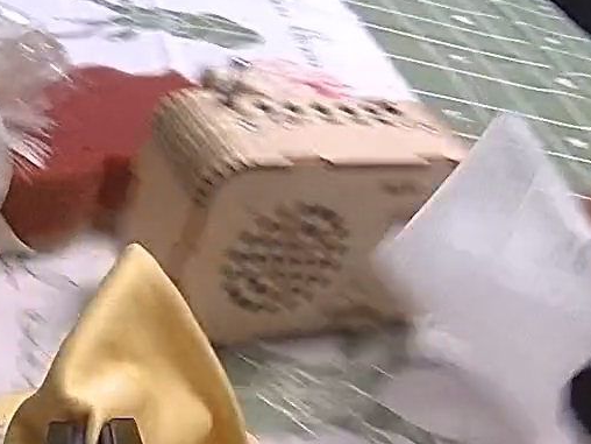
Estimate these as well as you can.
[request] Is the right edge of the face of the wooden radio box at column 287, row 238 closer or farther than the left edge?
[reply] Farther.
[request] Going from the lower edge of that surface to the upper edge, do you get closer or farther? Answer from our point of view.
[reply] Closer.
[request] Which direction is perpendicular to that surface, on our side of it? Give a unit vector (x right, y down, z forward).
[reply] x=0.48, y=0.58, z=-0.65
